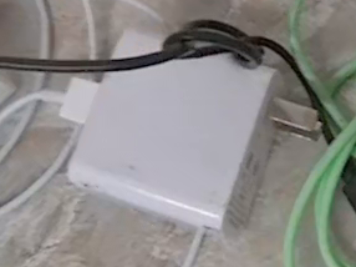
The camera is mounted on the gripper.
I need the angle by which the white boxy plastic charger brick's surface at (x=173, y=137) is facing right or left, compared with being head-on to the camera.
17 degrees left
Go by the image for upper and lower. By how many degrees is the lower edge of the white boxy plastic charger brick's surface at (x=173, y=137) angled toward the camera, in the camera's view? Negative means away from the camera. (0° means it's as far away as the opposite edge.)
15
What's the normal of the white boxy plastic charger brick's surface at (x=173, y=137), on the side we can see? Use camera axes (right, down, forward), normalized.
x=-0.29, y=-0.25, z=-0.93
